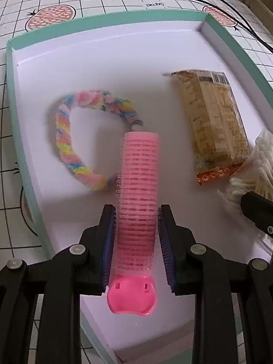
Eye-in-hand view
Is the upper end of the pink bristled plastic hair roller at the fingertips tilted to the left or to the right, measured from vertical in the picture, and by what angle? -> To the right by 4 degrees.
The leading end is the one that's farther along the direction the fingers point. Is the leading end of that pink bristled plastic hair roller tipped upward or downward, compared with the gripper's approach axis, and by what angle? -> Upward by 72 degrees.
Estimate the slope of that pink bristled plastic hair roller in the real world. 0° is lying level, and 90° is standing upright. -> 17 degrees.
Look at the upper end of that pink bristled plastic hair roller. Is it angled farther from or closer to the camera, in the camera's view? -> Closer to the camera.
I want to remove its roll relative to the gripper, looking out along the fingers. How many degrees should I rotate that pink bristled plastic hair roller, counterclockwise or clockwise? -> Turn it counterclockwise by 3 degrees.
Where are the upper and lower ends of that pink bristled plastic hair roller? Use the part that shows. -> (142, 131) and (129, 315)
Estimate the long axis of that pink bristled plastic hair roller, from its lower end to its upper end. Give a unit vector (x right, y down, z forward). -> (0.06, -1.00, -0.07)
